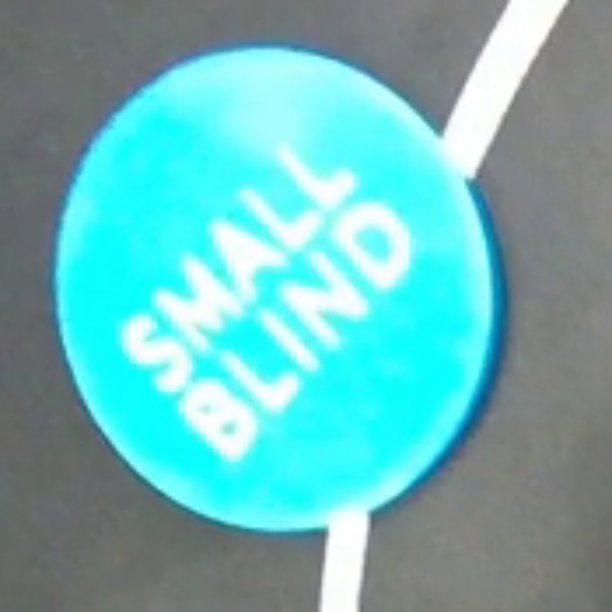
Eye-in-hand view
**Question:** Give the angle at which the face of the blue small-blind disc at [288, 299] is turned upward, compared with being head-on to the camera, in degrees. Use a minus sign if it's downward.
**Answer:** 2

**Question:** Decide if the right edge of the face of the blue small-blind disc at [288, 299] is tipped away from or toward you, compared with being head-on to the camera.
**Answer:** Toward me

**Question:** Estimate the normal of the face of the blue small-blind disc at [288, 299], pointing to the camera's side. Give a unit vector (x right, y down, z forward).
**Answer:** [-0.33, -0.03, -0.94]

